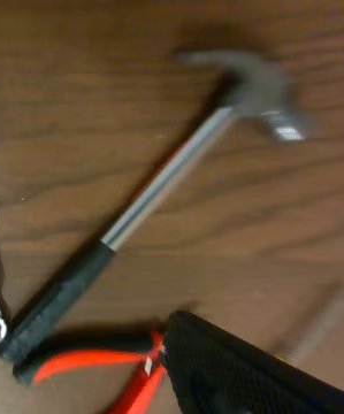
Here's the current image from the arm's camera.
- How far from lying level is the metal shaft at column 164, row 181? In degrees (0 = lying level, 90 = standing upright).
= 1 deg
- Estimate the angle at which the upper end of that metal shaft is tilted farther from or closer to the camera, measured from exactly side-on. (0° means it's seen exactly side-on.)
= farther by 6 deg
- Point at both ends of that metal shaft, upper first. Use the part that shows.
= column 231, row 107 and column 107, row 246
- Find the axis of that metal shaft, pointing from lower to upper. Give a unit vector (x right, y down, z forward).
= [0.63, -0.77, 0.07]
